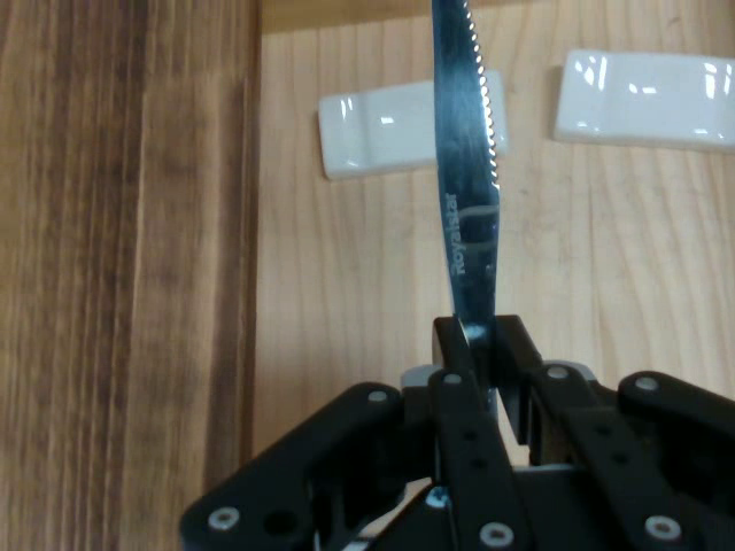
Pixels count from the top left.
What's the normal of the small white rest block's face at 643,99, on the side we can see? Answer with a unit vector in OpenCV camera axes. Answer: (-0.20, -0.06, -0.98)
